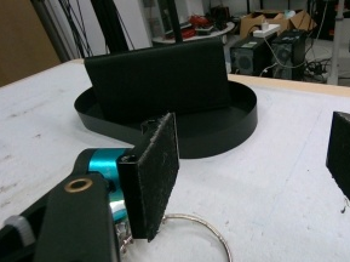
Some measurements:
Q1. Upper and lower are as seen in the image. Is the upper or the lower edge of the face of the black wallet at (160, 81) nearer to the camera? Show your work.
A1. Normal (right, down, forward): x=-0.13, y=0.40, z=-0.91
Result: Upper.

